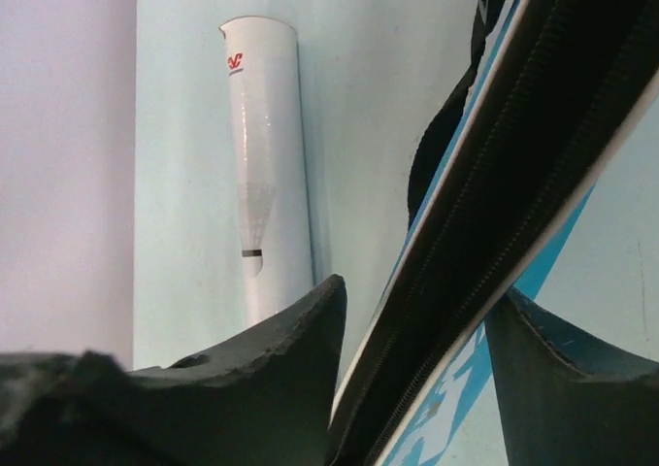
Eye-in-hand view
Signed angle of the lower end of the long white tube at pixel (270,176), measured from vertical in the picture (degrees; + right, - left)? 5
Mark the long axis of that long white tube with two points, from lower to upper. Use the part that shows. (284,321) and (256,16)
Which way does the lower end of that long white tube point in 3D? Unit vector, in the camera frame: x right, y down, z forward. x=0.09, y=1.00, z=-0.02
